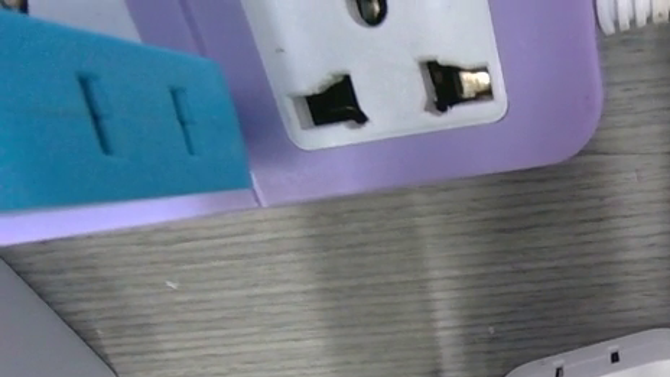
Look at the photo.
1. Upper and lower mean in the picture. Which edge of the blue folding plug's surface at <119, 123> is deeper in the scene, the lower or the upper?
Upper.
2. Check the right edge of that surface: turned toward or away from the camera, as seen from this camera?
Away.
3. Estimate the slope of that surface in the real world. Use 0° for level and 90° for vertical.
89 deg.
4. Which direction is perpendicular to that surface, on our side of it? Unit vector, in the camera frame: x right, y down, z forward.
[0.92, -0.13, -0.38]
